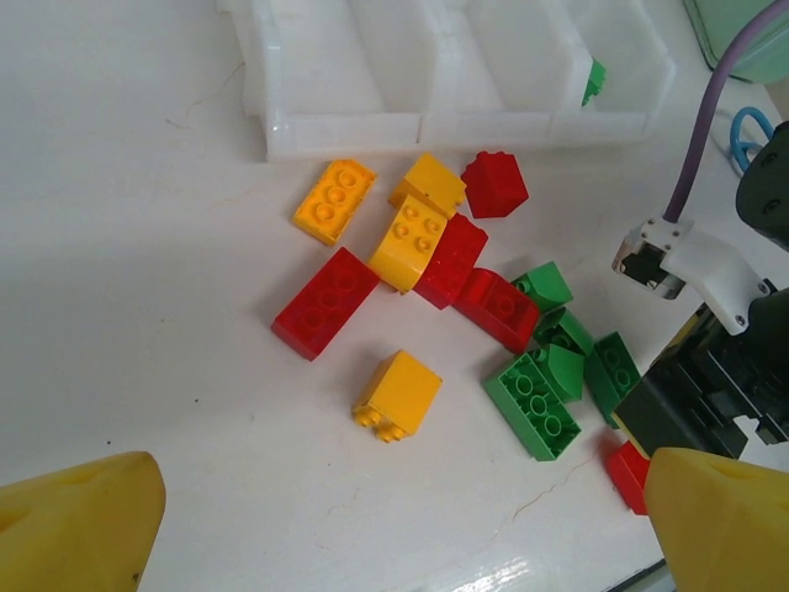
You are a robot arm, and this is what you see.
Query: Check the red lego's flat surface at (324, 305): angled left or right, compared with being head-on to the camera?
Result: right
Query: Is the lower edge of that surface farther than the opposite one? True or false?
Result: false
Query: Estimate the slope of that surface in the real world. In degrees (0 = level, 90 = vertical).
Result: 3°
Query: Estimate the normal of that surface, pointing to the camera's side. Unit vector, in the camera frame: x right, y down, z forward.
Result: (0.37, -0.28, -0.89)
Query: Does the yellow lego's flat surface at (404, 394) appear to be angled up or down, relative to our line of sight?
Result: up
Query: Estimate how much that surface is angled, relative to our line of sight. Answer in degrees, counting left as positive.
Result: -21
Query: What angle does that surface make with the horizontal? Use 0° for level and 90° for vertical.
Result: 2°
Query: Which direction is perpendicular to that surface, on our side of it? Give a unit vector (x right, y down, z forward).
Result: (0.34, -0.33, -0.88)
